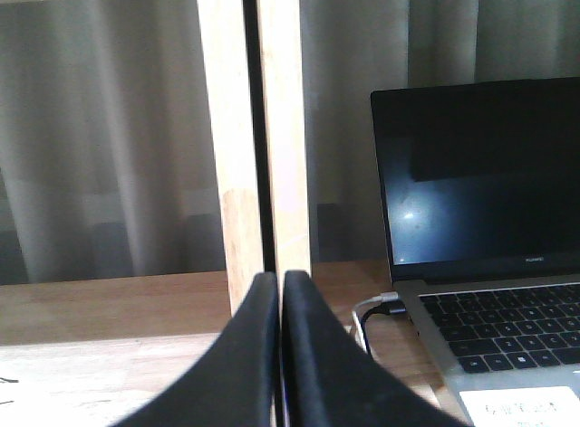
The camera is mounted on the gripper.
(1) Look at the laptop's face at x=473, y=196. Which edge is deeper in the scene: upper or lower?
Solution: The upper edge.
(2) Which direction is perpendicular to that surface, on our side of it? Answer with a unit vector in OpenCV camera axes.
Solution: [0.03, -0.12, -0.99]
